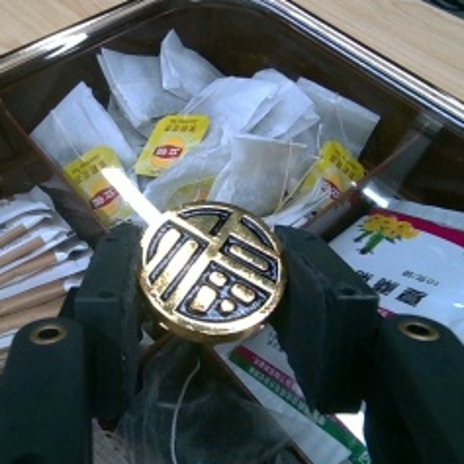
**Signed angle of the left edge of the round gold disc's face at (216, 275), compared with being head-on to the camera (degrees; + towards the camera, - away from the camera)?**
3

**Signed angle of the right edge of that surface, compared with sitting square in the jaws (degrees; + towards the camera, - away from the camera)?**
3

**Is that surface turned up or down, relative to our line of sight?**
up

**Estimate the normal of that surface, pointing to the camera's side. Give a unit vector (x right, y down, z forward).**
x=0.08, y=-0.55, z=-0.83

